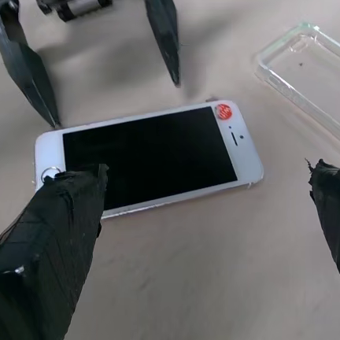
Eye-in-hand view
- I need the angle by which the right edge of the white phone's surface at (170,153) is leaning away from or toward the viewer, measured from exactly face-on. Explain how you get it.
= Normal (right, down, forward): [0.04, -0.37, -0.93]
Result: Away from the viewer by 3°
